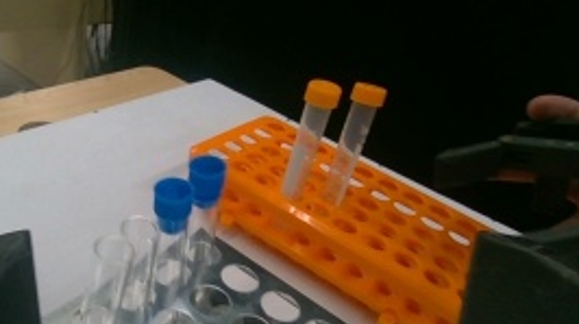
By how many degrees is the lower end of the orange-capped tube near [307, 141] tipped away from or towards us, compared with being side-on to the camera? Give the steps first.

Ends: lower [287, 197]; upper [328, 80]
Axis, upper to lower (right, down, forward): x=-0.28, y=0.86, z=0.43
Result: Away from us by 23 degrees

